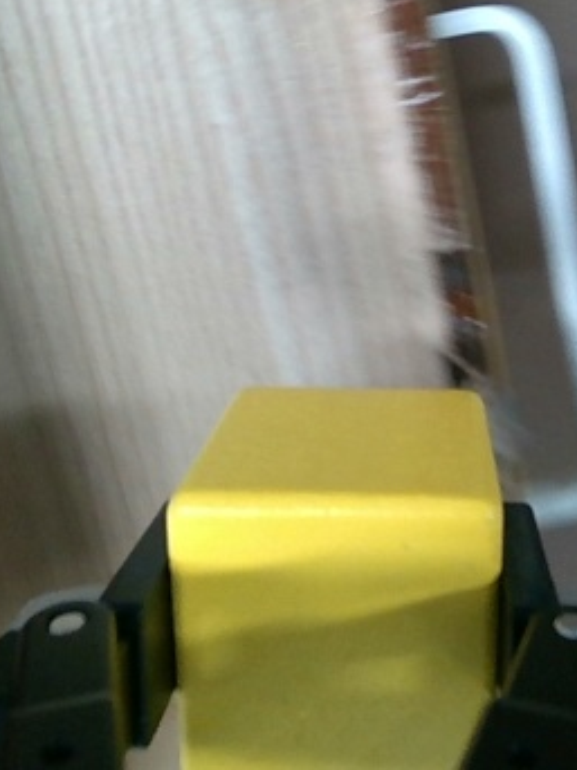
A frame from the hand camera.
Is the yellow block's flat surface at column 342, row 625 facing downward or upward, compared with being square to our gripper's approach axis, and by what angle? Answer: 3 deg down
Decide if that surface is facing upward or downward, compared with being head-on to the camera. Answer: Down
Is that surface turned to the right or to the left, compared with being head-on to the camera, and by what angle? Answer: 6 deg left
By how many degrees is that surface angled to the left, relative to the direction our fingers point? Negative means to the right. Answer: 2
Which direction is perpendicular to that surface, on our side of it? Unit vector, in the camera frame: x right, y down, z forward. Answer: (-0.15, 0.34, -0.93)
